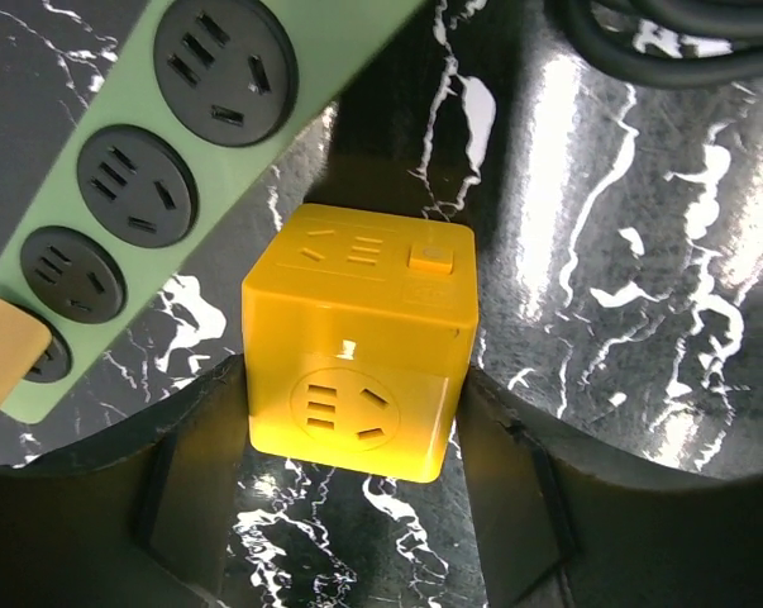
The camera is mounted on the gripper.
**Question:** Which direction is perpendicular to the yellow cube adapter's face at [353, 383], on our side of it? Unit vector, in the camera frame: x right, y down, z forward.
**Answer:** [-0.12, 0.49, -0.86]

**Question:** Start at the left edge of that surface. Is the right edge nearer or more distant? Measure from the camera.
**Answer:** Nearer.

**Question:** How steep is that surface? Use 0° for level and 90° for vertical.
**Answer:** 3°.

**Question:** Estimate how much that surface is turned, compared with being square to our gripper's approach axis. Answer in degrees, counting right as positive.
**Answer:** -9

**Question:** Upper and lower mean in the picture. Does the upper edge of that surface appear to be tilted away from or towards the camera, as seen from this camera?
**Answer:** Towards the camera.

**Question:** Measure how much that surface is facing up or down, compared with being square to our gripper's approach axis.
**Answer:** 19° up.

